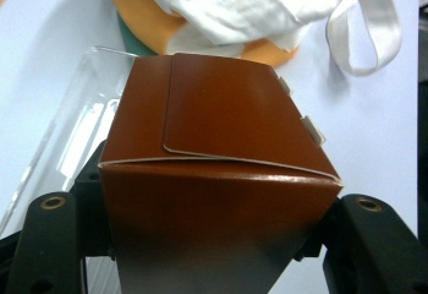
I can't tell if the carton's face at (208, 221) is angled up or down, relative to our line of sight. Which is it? Down
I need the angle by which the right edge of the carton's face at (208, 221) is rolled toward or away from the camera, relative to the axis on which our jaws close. 1 degree toward the camera
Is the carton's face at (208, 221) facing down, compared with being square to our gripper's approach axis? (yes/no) Yes
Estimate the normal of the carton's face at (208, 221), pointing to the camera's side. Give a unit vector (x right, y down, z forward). (0.11, 0.62, -0.78)
